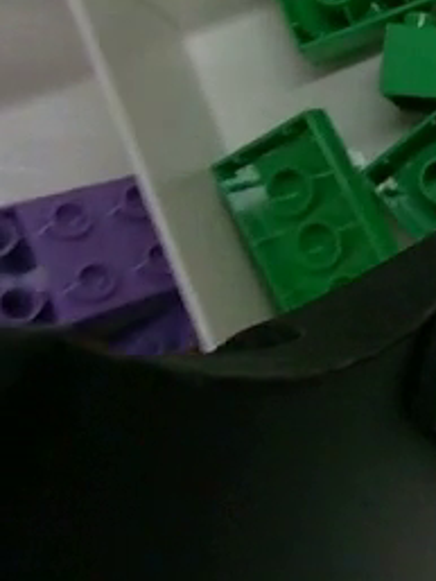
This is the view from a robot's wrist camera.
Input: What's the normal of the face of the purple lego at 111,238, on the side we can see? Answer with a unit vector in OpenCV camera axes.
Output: [0.30, -0.18, -0.94]
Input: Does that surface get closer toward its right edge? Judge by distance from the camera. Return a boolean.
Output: False
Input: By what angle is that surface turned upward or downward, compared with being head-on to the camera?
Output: Upward by 13°
